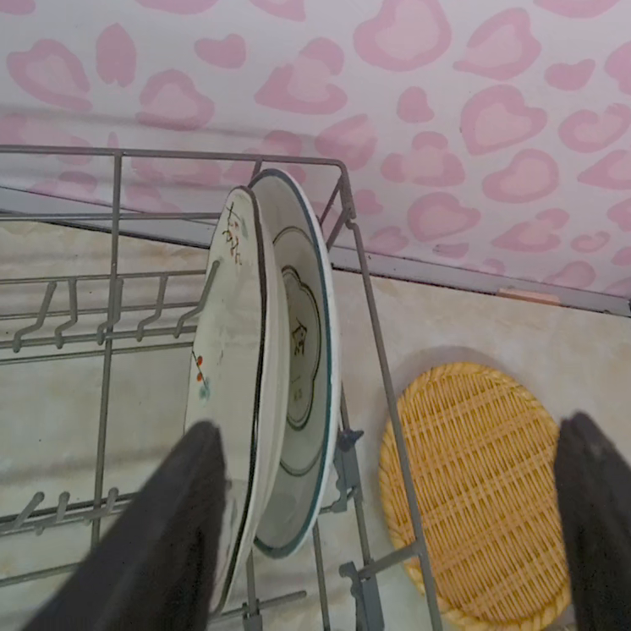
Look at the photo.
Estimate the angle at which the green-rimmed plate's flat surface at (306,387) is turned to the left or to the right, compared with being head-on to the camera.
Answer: left by 61°
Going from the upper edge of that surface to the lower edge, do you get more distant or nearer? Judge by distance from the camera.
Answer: more distant
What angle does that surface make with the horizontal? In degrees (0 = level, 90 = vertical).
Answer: 80°
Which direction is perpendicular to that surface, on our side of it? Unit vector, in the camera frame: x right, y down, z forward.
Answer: (-0.86, 0.08, -0.50)
